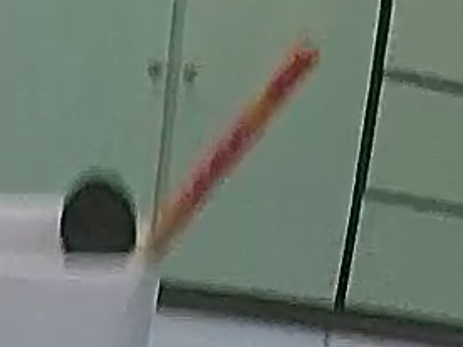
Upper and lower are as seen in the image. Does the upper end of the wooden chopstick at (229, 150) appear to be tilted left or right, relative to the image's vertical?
right
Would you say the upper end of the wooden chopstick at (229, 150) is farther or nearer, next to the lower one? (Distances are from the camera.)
nearer
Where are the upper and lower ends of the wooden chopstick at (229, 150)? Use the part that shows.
(315, 46) and (143, 256)
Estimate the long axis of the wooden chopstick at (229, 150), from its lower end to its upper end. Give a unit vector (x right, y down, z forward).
[0.60, -0.74, -0.30]
